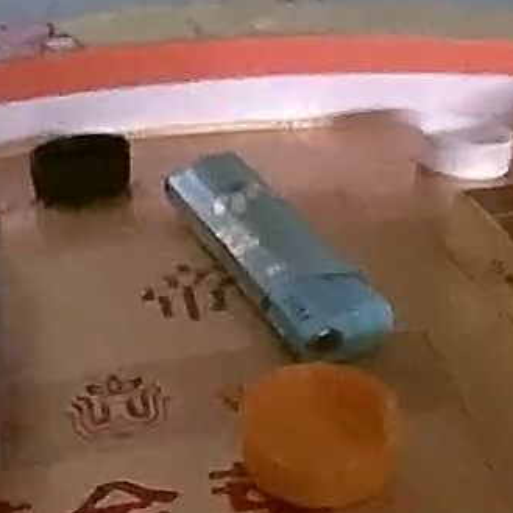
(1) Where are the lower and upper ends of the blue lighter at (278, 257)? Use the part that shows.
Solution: (367, 358) and (187, 158)
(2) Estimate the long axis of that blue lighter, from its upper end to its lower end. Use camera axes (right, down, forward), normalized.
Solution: (0.43, 0.51, -0.74)
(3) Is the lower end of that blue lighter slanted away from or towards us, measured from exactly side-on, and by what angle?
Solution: Towards us by 48 degrees.
